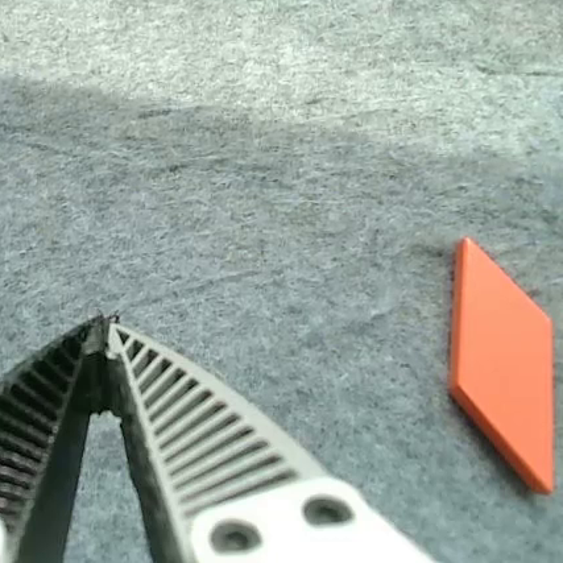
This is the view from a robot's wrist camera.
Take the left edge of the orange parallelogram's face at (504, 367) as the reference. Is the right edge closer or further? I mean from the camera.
further

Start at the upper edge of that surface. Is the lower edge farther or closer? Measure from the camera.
closer

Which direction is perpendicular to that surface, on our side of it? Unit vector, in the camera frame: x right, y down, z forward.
[0.09, -0.34, -0.94]

